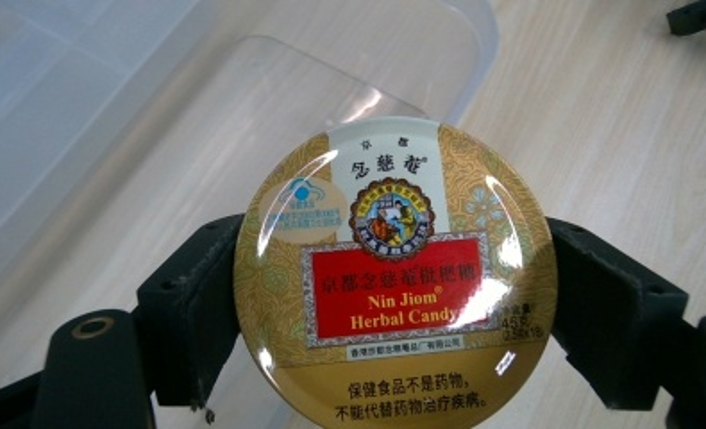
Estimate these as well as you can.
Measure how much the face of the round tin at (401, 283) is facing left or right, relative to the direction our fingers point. 2 degrees right.
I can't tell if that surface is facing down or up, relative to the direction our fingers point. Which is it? Up.
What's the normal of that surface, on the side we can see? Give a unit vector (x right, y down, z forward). (0.04, -0.09, -1.00)
